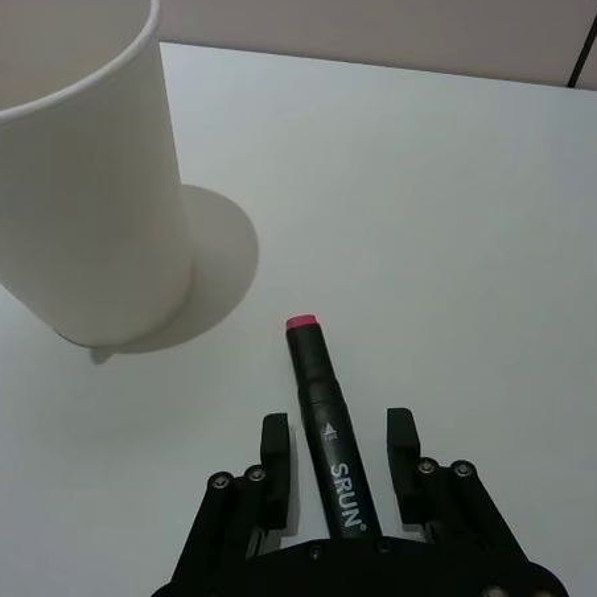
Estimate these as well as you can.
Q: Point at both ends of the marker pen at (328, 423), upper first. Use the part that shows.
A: (300, 315) and (358, 542)
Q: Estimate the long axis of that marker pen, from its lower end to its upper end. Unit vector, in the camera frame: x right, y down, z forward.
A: (-0.21, -0.82, 0.54)
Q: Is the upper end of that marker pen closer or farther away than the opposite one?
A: farther away
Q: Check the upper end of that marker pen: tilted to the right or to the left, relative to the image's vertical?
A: left
